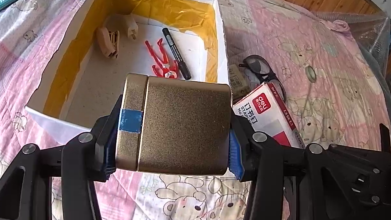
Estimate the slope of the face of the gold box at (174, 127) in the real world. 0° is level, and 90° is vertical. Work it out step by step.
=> Normal (right, down, forward): x=0.25, y=-0.12, z=-0.96
Up: x=0.29, y=-0.42, z=-0.86
Result: 18 deg
